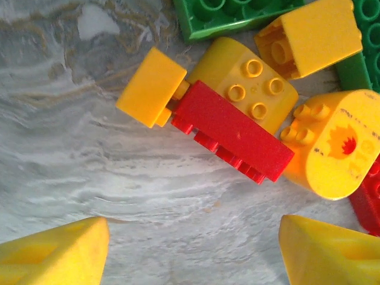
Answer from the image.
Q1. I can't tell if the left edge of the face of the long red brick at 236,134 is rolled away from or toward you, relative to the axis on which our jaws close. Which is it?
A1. Toward.

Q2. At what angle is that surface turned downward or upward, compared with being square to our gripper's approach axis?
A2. 18° up.

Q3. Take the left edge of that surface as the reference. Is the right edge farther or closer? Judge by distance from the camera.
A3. Farther.

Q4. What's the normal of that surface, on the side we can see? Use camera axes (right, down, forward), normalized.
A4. [0.16, 0.14, -0.98]

